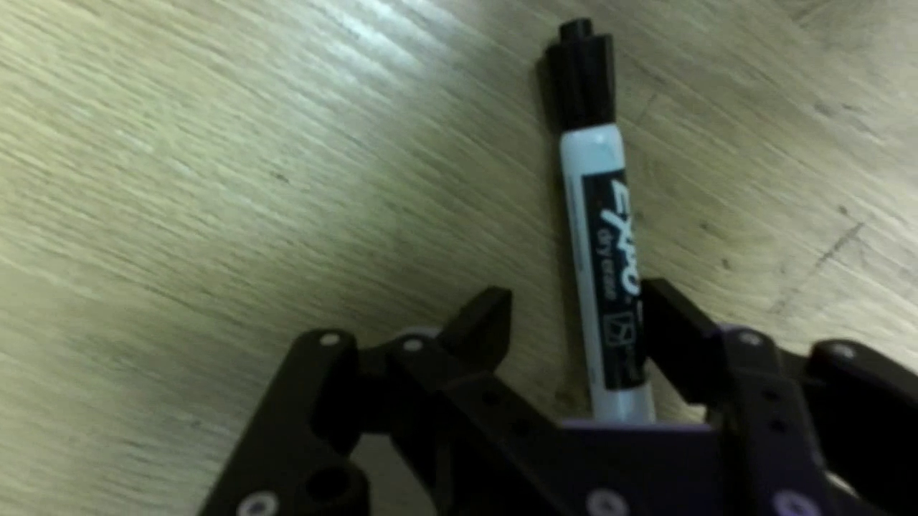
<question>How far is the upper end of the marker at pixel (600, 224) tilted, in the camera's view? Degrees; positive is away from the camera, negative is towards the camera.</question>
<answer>-6</answer>
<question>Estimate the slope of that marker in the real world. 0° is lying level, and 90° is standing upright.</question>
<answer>4 degrees.</answer>
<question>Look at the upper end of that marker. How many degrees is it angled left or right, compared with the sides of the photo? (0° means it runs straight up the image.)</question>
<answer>Left by 7 degrees.</answer>
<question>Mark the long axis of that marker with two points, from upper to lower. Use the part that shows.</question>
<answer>(574, 20) and (624, 423)</answer>
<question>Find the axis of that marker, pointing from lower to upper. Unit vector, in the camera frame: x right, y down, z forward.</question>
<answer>x=-0.15, y=-0.98, z=-0.12</answer>
